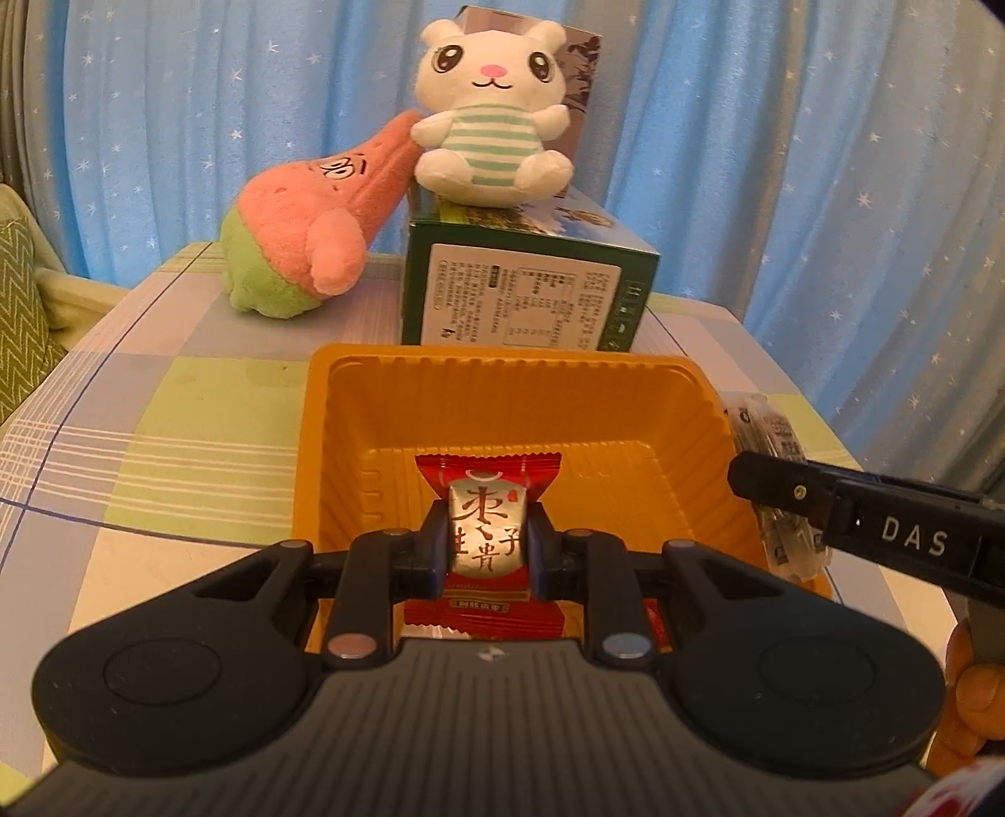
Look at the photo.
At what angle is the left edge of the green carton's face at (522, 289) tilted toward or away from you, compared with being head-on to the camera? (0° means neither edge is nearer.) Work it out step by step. Normal (right, down, forward): x=0.18, y=0.61, z=-0.78
Result: 14 deg toward me
